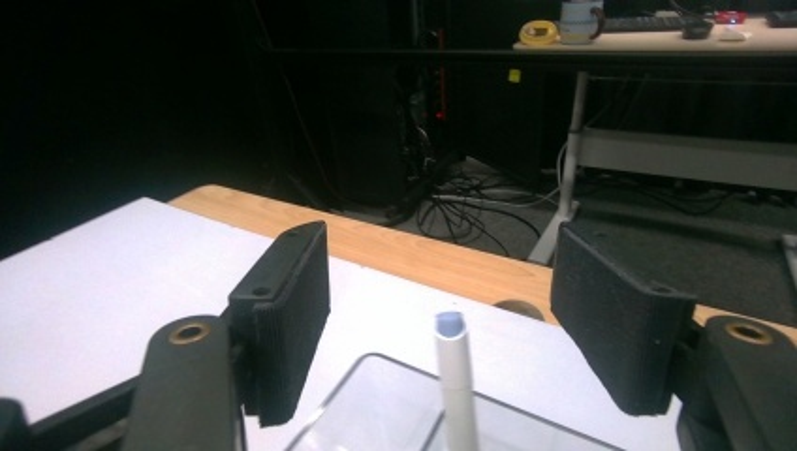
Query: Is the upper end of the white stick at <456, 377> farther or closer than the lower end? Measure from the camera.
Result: Closer.
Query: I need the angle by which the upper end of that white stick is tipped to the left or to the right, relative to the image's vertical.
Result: 7° to the left.
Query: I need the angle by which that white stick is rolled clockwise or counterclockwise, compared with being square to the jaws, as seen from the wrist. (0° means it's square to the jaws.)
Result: 8° counterclockwise.
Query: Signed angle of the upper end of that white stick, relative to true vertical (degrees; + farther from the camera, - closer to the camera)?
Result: 25
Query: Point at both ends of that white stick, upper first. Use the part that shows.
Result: <448, 311> and <465, 450>
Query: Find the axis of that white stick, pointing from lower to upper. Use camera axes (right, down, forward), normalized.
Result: (-0.13, -0.99, -0.09)
